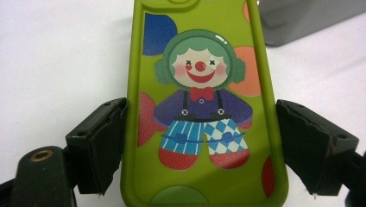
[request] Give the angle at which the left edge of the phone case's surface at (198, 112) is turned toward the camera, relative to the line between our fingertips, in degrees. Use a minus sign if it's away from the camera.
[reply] 0
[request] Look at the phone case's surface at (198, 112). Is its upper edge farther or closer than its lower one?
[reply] farther
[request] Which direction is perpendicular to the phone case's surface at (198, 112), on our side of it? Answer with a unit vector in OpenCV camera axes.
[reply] x=0.00, y=-0.29, z=-0.96
